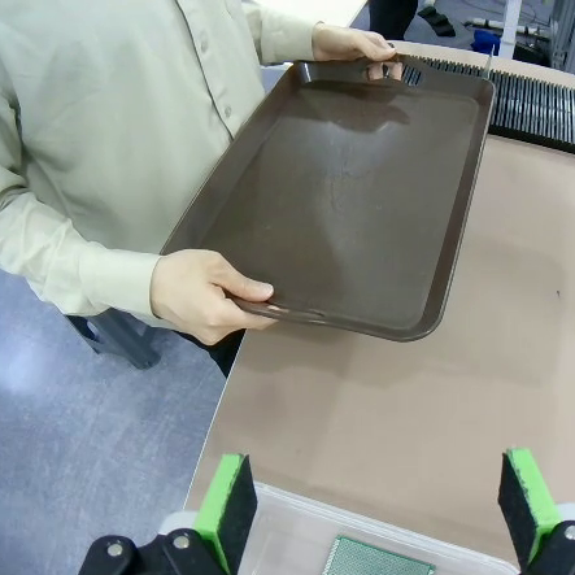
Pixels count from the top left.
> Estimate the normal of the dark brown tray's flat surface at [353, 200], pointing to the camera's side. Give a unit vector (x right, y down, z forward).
(-0.26, -0.52, -0.81)
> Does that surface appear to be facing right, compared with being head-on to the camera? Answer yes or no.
No.
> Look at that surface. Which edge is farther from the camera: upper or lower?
The upper edge.
